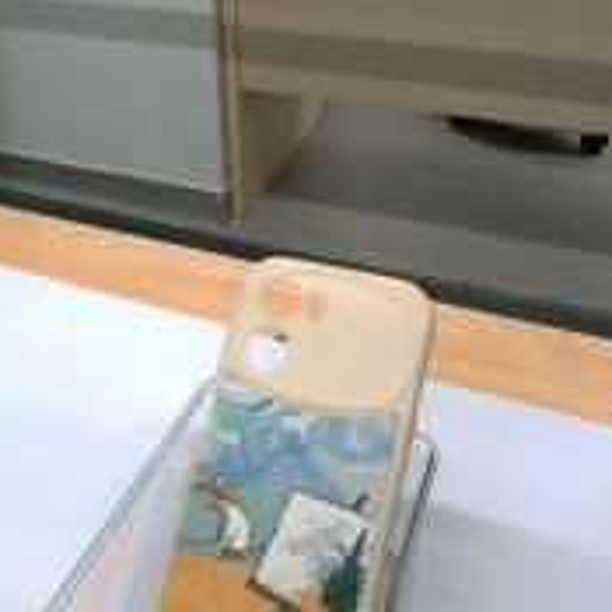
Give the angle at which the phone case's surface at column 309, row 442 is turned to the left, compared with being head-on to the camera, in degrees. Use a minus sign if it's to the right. 11
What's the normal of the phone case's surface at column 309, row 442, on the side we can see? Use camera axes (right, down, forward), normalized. x=-0.19, y=-0.26, z=-0.95
